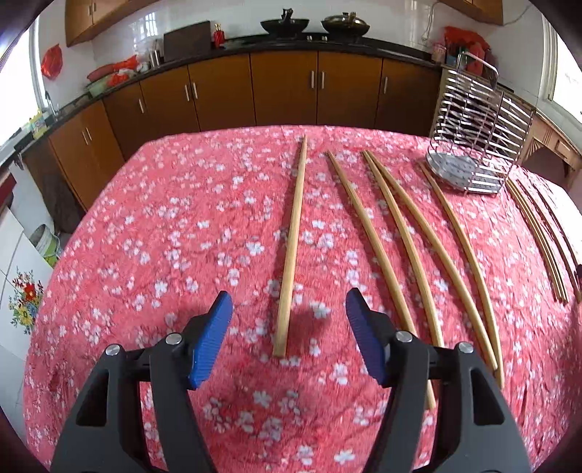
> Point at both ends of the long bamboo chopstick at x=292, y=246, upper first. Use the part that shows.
x=305, y=135 and x=278, y=356
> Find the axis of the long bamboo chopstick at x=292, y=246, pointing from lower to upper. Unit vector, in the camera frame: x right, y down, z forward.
(0.10, -0.76, 0.64)
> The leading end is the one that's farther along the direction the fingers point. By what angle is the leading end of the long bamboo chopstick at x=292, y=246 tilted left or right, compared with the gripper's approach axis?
7° right.
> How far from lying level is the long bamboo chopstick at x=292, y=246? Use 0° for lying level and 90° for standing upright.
0°.
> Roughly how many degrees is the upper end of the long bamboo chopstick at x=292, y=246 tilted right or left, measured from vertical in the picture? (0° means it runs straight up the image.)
7° right.
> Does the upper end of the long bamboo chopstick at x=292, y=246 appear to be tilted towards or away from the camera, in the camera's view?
Away from the camera.
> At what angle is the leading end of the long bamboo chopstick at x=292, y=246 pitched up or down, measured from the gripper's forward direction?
35° up.
